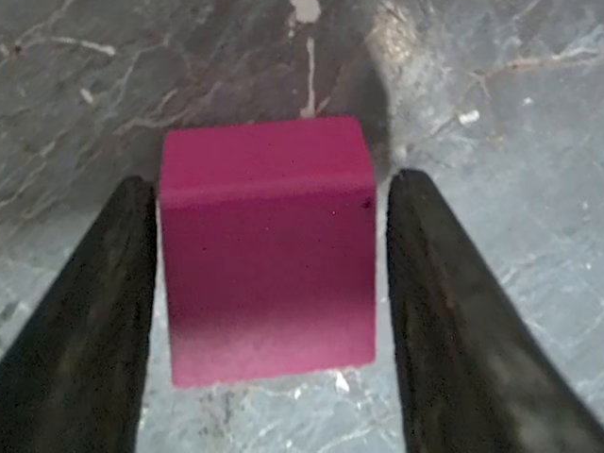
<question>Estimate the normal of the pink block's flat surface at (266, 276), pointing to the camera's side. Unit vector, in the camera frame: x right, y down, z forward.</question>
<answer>(0.12, 0.62, -0.77)</answer>
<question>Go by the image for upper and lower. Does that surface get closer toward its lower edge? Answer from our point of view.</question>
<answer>No.</answer>
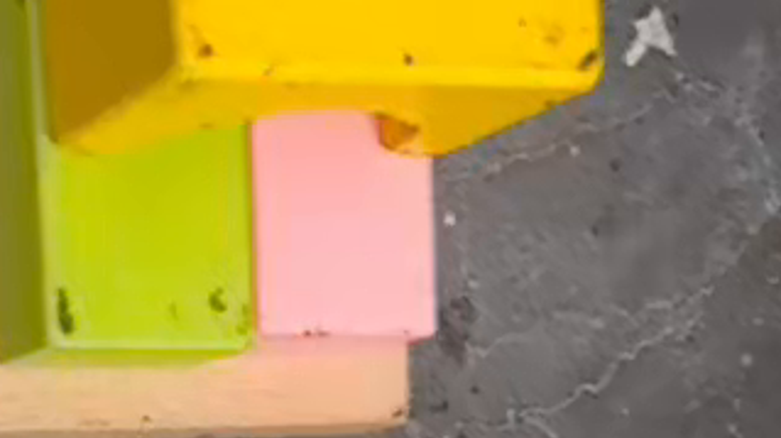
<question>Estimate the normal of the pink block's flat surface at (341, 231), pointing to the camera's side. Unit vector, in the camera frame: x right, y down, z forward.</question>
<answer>(0.64, -0.19, -0.74)</answer>
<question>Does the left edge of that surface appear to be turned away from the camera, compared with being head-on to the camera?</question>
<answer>No.</answer>
